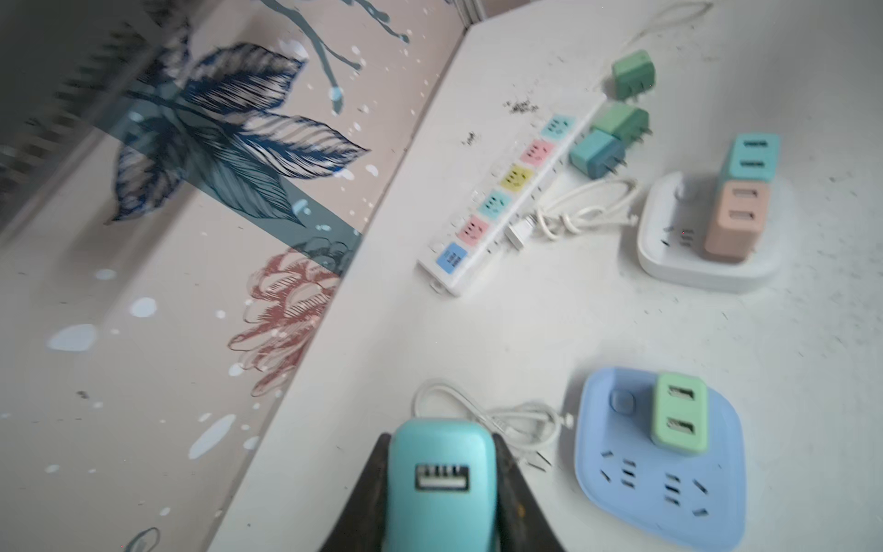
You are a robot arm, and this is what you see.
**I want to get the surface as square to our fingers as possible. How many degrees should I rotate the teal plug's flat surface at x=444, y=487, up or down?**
Turn it down by 44 deg.

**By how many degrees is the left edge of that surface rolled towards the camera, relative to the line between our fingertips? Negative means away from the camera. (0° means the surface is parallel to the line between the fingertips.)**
0

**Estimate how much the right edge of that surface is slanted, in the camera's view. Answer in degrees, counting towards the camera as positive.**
-1

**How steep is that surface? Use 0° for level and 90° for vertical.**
33 deg.

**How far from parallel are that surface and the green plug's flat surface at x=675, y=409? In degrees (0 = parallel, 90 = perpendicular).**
30 deg.

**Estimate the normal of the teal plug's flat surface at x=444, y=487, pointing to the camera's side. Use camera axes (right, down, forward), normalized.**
(0.01, -0.28, -0.96)

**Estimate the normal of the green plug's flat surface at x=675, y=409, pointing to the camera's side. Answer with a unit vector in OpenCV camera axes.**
(-0.45, -0.42, -0.79)

